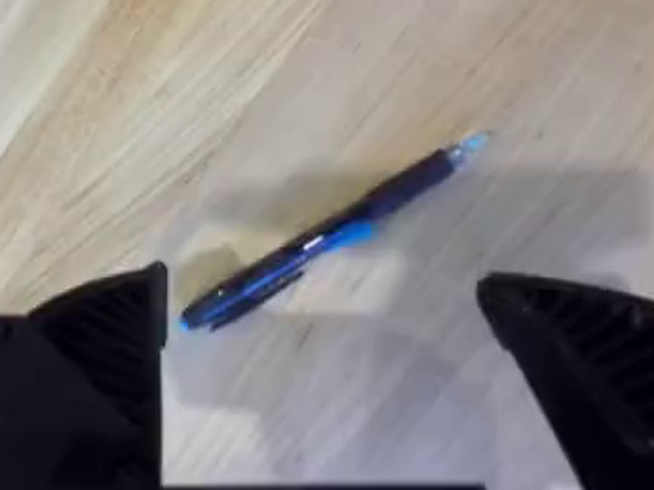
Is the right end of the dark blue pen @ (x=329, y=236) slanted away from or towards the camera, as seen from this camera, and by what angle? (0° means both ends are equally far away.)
0 deg.
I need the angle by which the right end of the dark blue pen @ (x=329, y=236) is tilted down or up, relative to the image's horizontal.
Up by 33 deg.
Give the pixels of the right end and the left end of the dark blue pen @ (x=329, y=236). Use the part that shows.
(x=487, y=134) and (x=186, y=329)
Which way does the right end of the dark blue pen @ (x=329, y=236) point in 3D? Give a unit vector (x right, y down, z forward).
x=0.83, y=-0.55, z=-0.02
